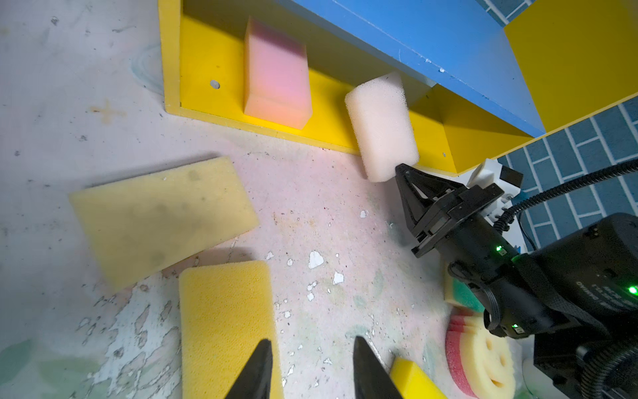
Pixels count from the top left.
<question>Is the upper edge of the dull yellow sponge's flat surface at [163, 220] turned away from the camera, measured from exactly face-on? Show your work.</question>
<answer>Normal (right, down, forward): [0.51, -0.33, -0.79]
Result: yep</answer>
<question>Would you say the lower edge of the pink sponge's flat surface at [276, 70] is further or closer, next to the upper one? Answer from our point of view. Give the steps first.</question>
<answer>Normal (right, down, forward): [0.48, -0.33, -0.81]
Result: closer</answer>
